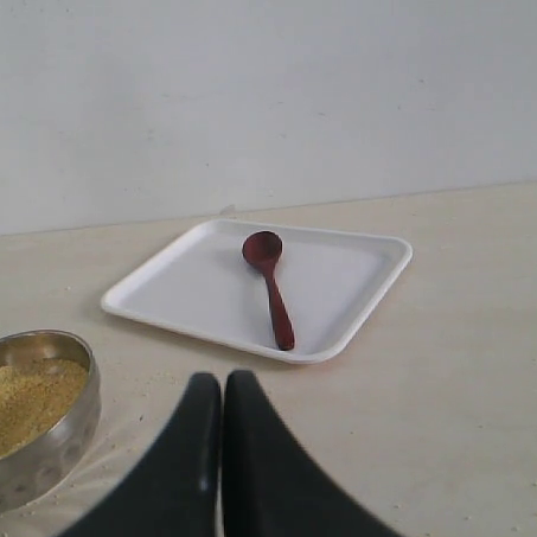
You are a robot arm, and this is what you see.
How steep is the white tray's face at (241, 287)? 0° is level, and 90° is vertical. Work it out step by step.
Normal (right, down, forward): (-0.17, -0.85, -0.49)
Up: (-0.17, -0.85, -0.50)
Result: 0°
